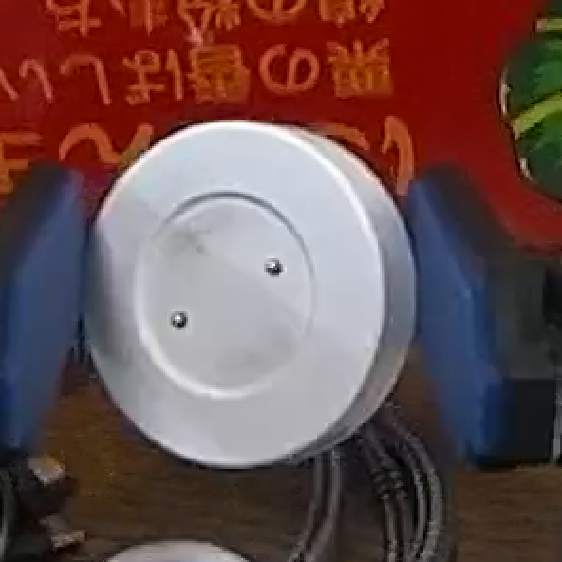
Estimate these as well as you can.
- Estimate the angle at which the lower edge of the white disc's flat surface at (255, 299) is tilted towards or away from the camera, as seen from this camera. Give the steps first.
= Normal (right, down, forward): (-0.26, 0.03, -0.97)
Result: 3° away
